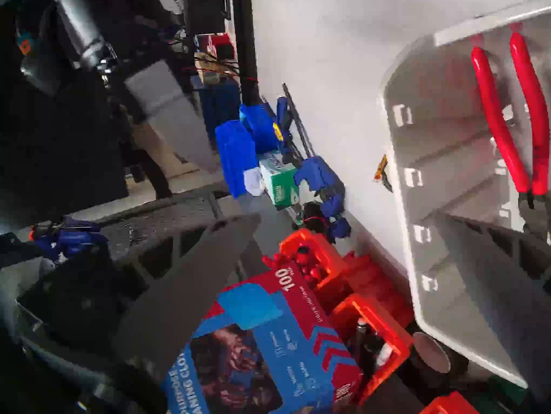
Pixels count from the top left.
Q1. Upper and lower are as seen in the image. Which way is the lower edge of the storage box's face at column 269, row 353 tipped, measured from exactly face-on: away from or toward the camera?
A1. Toward.

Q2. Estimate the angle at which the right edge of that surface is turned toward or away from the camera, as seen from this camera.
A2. Toward by 5 deg.

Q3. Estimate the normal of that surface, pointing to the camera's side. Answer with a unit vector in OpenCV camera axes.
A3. x=-0.04, y=-0.77, z=-0.64

